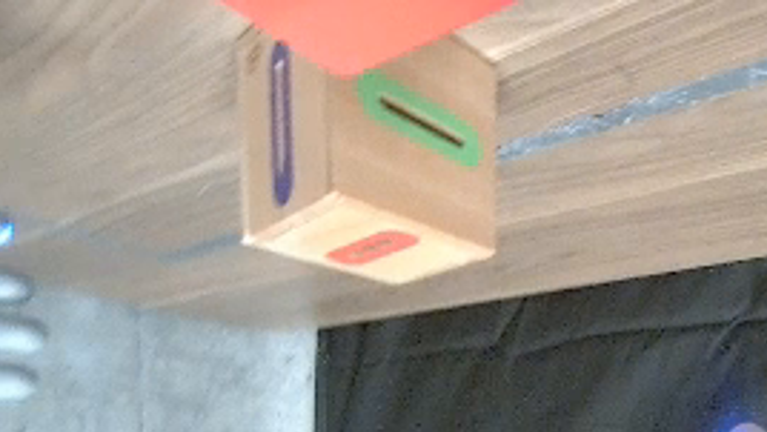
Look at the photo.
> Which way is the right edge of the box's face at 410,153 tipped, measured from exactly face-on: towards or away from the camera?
away from the camera
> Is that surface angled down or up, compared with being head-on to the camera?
up
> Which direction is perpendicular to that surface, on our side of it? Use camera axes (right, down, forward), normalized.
(0.40, -0.27, -0.87)
